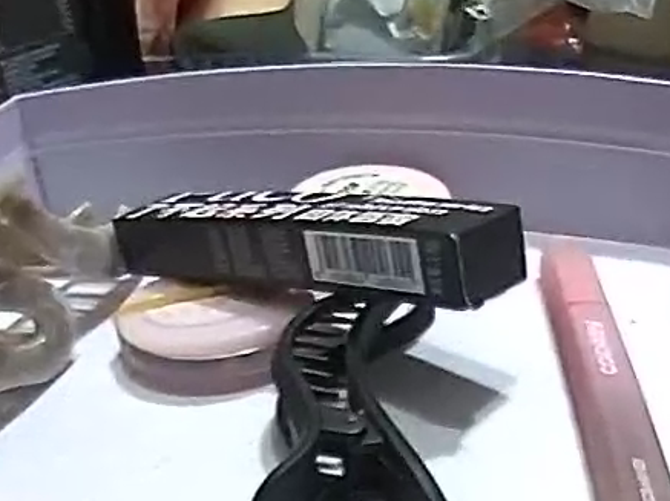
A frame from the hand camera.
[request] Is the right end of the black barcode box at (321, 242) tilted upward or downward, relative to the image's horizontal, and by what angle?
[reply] downward by 4°
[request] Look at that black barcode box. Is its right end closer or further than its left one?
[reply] closer
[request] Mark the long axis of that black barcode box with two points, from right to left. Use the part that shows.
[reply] (525, 264) and (115, 236)
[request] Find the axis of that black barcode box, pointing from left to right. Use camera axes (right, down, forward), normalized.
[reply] (0.75, 0.06, -0.66)
